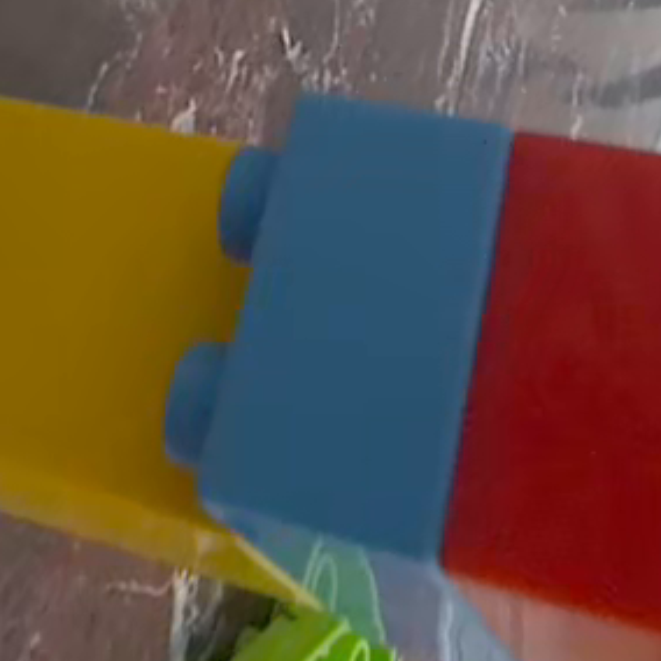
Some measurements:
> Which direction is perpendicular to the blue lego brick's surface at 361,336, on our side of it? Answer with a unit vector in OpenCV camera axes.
(-0.22, -0.24, -0.95)
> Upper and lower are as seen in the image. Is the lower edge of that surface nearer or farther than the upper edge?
nearer
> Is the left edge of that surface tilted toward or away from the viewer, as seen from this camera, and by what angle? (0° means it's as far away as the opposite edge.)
12 degrees away
